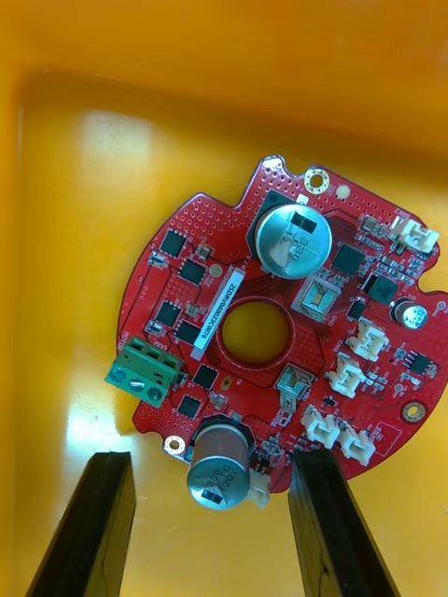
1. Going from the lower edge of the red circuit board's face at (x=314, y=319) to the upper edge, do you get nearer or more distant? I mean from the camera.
Nearer
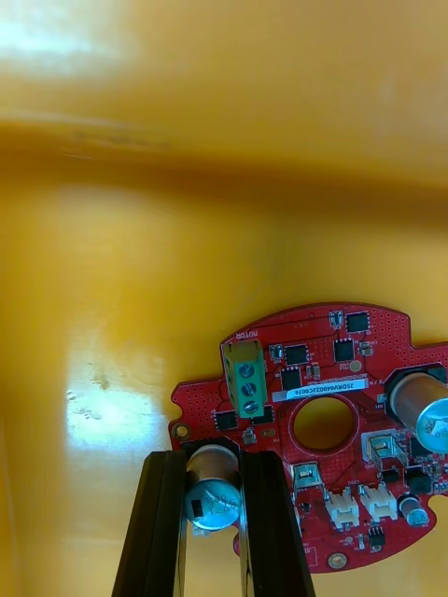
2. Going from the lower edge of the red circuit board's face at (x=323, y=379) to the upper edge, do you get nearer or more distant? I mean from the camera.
Nearer
